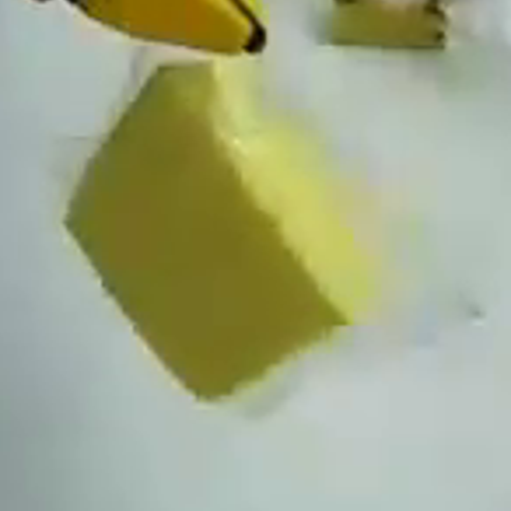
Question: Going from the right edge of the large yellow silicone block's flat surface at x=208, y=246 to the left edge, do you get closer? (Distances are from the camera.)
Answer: no

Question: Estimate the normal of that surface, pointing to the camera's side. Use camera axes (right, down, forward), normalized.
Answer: x=-0.59, y=0.33, z=-0.74

